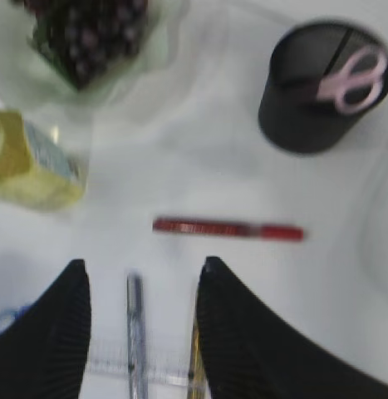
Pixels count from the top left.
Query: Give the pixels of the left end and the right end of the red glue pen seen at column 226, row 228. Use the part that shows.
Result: column 153, row 223 and column 306, row 234
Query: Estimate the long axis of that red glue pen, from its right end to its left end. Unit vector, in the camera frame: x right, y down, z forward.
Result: [-0.99, -0.05, 0.09]
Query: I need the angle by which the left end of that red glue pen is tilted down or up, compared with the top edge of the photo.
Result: 4 degrees up.
